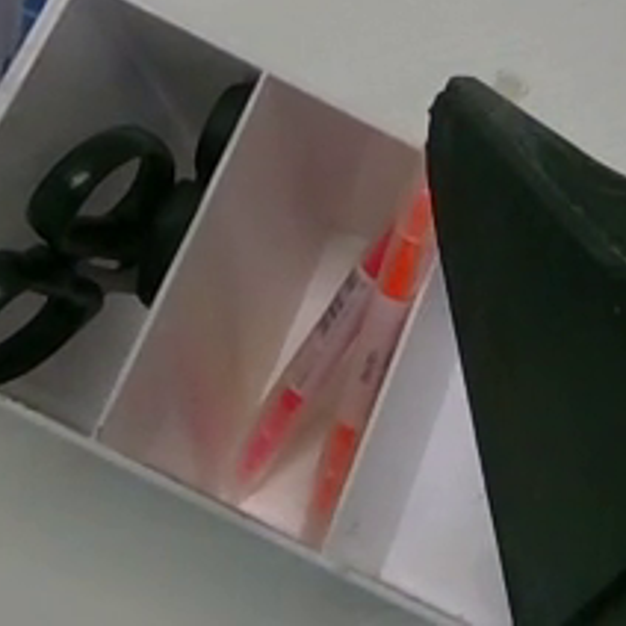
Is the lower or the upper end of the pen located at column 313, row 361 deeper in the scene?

Lower

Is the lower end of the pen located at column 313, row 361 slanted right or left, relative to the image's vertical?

Left

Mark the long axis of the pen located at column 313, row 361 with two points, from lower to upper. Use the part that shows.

column 229, row 496 and column 391, row 234

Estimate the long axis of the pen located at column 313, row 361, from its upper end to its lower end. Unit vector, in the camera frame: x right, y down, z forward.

[-0.37, 0.59, 0.72]

